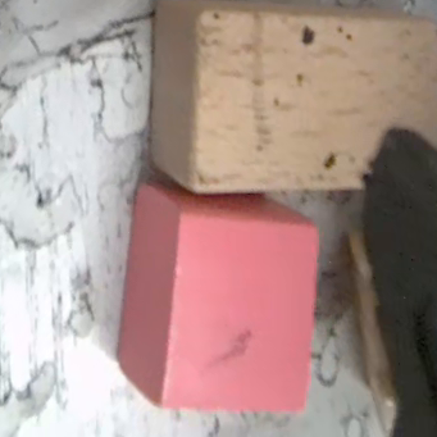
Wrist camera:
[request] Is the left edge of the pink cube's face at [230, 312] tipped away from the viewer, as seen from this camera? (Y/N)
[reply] N
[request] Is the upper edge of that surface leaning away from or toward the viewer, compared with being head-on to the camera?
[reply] Toward.
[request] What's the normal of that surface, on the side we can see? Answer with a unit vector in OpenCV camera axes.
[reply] (0.58, 0.29, -0.76)
